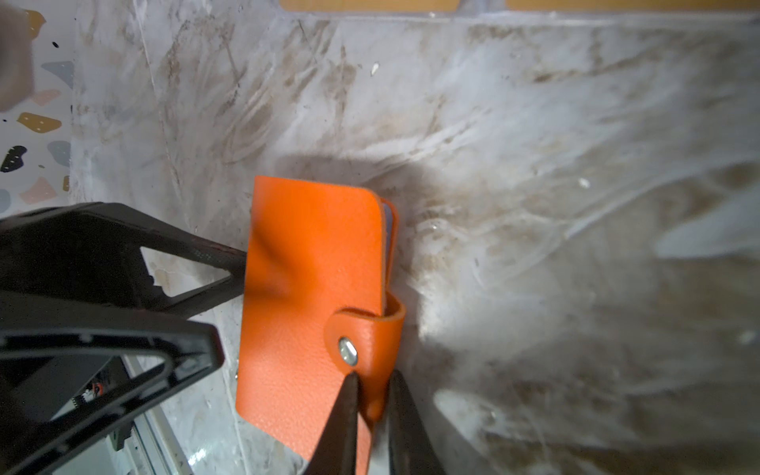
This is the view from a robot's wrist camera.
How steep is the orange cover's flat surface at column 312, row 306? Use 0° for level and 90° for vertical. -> 3°
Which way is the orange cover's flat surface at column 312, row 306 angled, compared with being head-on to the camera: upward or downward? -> down
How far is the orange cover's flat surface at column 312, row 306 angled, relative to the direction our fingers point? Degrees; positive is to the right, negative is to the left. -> -33
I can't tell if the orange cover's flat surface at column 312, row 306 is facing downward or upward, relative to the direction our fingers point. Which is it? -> up
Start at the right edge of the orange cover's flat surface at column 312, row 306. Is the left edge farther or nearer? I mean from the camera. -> farther
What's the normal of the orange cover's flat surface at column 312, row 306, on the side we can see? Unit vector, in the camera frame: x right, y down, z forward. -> [-0.49, 0.07, -0.87]
